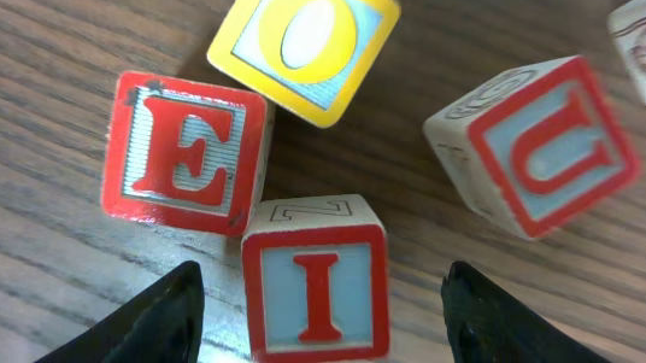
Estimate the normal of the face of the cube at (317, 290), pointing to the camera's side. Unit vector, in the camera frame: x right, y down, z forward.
[0.05, 0.16, -0.99]
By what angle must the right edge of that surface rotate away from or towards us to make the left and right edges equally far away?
turn it towards us by 2°
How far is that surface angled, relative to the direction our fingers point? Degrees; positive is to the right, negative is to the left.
3
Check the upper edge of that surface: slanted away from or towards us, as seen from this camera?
towards
